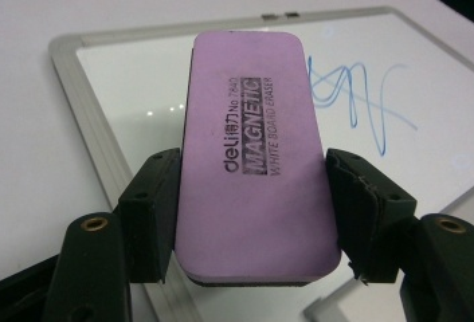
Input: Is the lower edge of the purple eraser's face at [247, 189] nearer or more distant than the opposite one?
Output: Nearer
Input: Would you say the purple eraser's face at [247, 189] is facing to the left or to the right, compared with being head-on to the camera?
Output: To the right
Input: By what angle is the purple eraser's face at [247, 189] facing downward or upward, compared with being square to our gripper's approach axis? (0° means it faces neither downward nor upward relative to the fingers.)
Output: 43° upward
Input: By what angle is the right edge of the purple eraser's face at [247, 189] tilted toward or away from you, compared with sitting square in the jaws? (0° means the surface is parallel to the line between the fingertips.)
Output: 4° away from me
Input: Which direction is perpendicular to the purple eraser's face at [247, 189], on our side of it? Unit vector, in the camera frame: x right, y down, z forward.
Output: x=0.10, y=-0.44, z=-0.89
